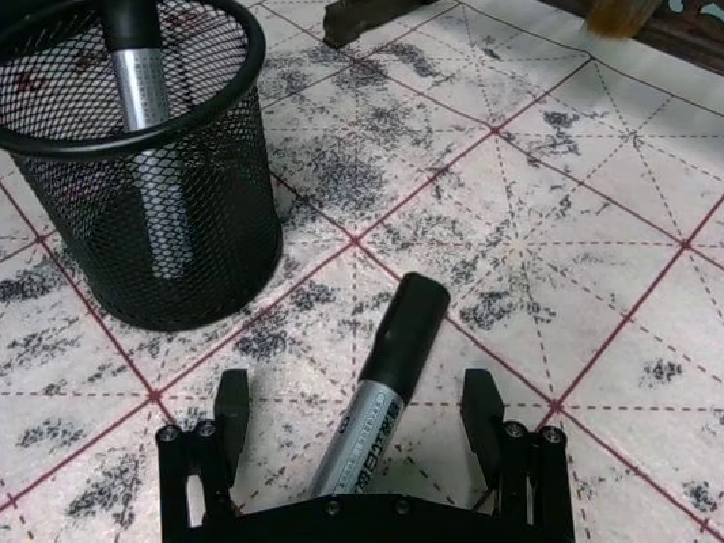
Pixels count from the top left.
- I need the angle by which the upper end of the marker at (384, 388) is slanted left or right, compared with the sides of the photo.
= Right by 24°
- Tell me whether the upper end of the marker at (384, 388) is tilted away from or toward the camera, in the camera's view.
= Away from the camera
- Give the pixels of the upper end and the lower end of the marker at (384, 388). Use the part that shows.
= (431, 279) and (332, 507)
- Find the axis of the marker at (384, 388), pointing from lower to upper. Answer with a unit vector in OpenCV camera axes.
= x=0.40, y=-0.76, z=0.52
